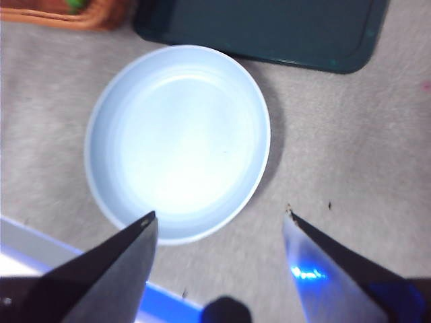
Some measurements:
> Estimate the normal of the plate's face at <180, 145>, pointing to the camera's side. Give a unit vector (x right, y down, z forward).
[-0.30, -0.15, -0.94]
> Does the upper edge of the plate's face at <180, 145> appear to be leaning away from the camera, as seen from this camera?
Yes.
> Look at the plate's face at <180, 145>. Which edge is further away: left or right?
Left.
